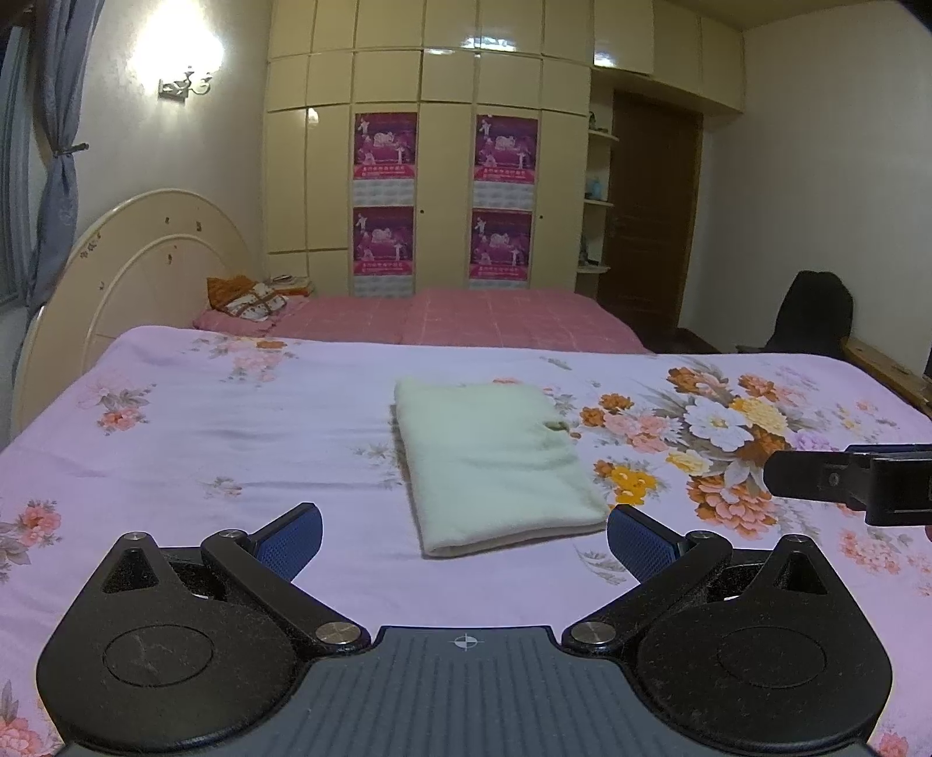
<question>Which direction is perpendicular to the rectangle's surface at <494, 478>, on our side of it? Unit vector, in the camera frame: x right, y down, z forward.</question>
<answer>x=0.07, y=-0.86, z=-0.51</answer>
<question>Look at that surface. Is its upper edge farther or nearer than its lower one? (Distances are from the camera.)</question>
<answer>farther</answer>
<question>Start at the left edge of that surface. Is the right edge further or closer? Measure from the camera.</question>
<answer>further</answer>
